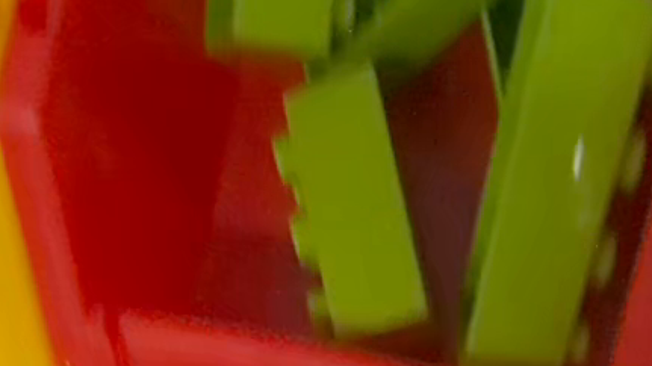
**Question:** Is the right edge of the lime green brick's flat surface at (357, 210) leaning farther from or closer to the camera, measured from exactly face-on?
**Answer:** closer to the camera

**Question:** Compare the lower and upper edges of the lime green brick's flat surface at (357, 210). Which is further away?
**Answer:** the upper edge

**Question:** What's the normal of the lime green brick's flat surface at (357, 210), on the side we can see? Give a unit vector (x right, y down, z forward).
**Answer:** (-0.26, -0.35, -0.90)

